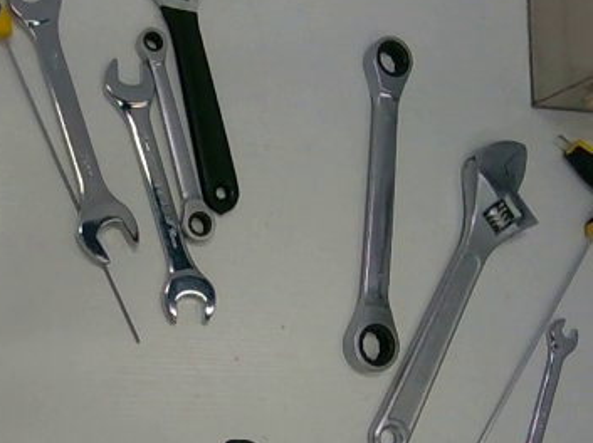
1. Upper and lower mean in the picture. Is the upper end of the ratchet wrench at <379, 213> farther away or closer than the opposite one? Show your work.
Ends: upper <391, 36>; lower <368, 373>
Axis, lower to upper (right, down, forward): (0.04, -0.95, 0.32)
Result: farther away
